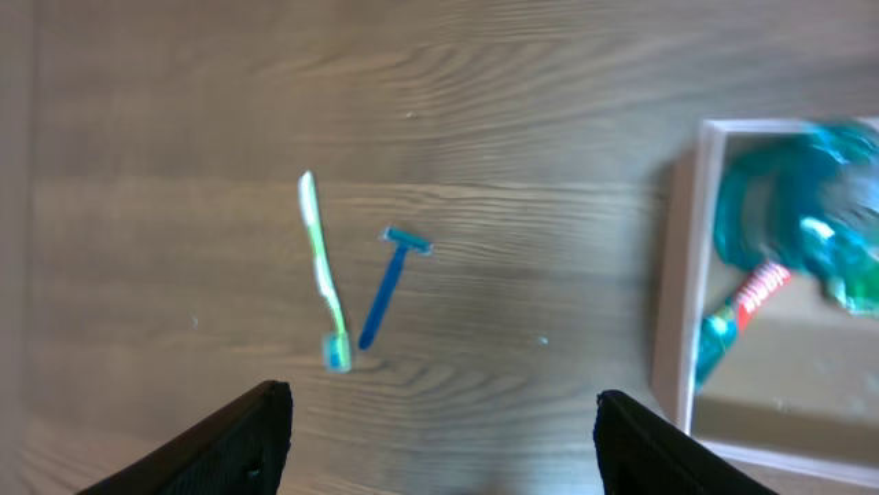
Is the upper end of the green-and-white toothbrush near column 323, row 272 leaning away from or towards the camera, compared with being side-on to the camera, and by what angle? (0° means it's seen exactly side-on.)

3° away

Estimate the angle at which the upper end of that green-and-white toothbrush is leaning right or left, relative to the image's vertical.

12° left

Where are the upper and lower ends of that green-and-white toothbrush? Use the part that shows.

column 301, row 171 and column 346, row 372

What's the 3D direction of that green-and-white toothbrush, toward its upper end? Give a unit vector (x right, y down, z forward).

x=-0.23, y=-0.97, z=0.04

